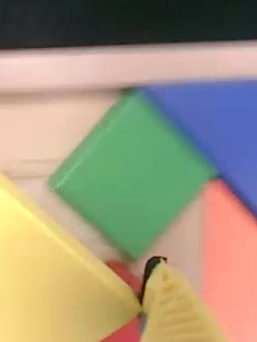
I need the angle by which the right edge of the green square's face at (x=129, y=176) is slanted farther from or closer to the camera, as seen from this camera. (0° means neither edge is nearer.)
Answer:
Farther by 26°
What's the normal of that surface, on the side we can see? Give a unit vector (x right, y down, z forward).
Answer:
x=0.43, y=0.13, z=-0.89
